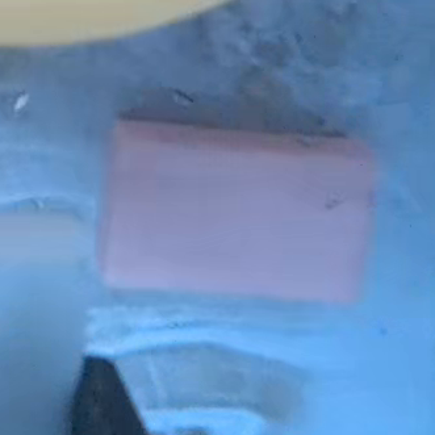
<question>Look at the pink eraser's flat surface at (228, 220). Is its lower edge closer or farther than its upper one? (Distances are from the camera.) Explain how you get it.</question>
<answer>Normal (right, down, forward): (0.29, 0.44, -0.85)
Result: Farther</answer>
